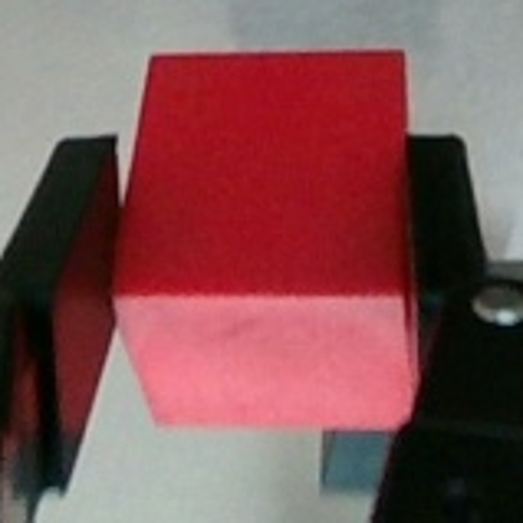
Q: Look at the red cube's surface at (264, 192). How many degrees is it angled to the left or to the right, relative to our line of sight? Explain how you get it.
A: Normal (right, down, forward): (-0.11, -0.52, -0.85)
Result: left by 7 deg
